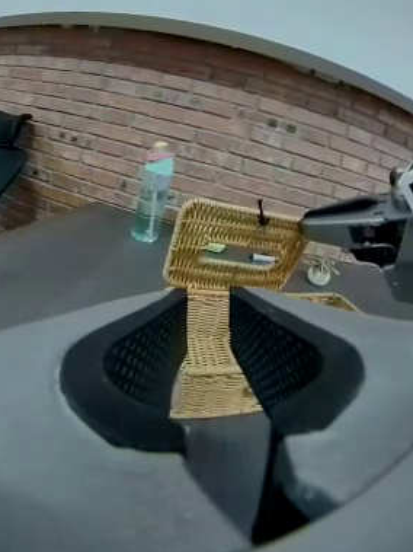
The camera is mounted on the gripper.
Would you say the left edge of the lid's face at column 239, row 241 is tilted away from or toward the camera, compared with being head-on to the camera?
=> toward
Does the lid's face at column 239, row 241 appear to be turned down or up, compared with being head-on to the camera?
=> down
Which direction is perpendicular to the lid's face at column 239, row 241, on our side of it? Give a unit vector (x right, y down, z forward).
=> x=0.08, y=0.66, z=-0.75
